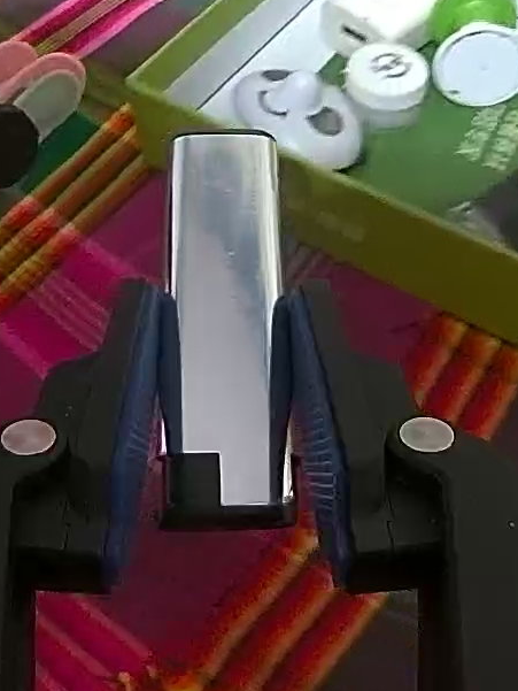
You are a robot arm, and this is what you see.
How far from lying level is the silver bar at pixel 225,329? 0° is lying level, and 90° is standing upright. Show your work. Ends: lower 232,524; upper 218,133
Axis, upper to lower (right, down, forward): (0.06, 0.94, -0.34)
Up: (-0.04, -0.47, -0.88)
Result: 8°
